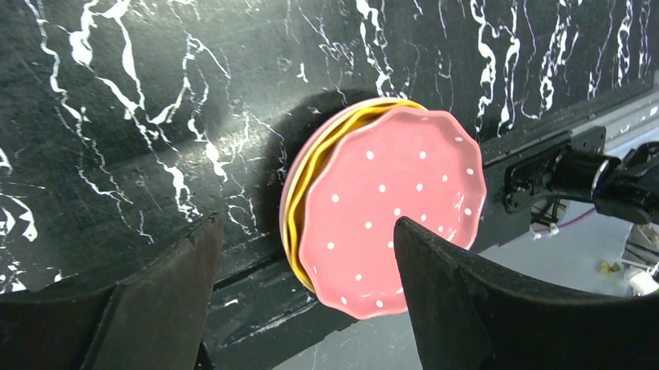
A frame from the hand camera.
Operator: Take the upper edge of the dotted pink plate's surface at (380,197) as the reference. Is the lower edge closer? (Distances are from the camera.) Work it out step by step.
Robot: Normal (right, down, forward): [0.45, 0.31, -0.84]
Result: no
